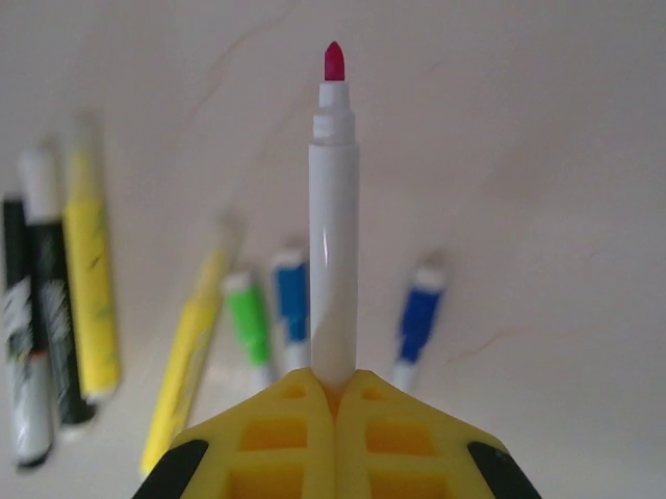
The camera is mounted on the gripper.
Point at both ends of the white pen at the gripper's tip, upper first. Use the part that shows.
(x=333, y=43) and (x=332, y=386)
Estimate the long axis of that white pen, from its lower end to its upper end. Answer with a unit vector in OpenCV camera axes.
(0.00, -0.98, -0.20)
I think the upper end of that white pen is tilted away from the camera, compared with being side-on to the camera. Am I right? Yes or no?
No.
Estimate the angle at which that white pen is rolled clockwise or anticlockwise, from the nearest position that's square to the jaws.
0°.
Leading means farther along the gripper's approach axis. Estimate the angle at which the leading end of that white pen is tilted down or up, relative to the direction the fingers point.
75° up.
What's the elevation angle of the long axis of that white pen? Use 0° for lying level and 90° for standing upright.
3°.
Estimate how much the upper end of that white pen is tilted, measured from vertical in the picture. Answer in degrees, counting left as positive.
0
